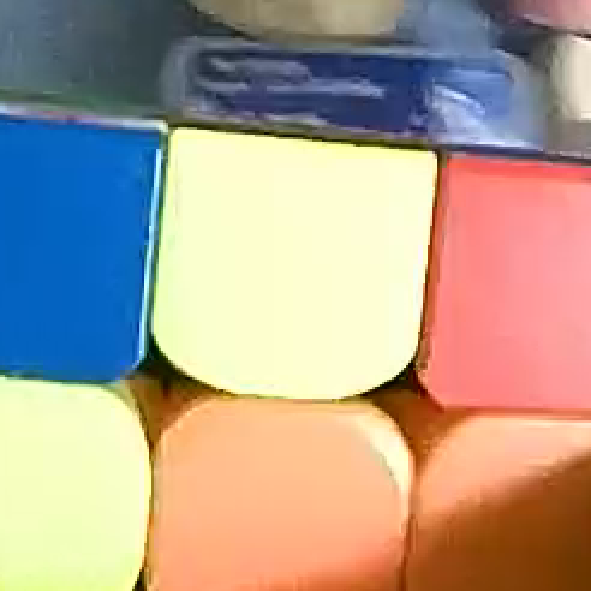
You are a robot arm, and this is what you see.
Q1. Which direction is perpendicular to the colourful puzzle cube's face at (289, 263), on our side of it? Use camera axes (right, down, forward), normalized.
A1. [0.09, 0.19, -0.98]

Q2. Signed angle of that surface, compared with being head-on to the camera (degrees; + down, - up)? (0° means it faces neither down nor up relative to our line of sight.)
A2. 10

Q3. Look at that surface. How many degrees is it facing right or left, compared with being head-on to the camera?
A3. Right by 5 degrees.

